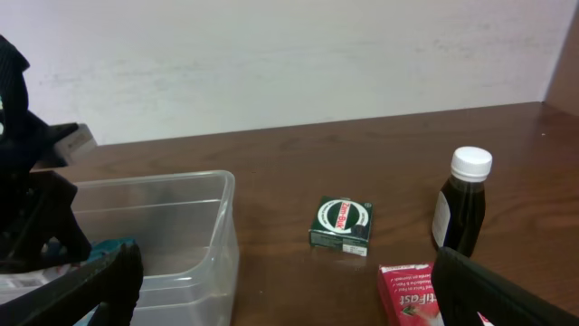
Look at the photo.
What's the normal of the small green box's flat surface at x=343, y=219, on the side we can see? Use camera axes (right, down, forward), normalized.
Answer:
[-0.08, -0.84, -0.53]
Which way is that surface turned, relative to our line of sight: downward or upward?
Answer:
Upward.
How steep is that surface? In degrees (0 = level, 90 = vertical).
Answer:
2°.
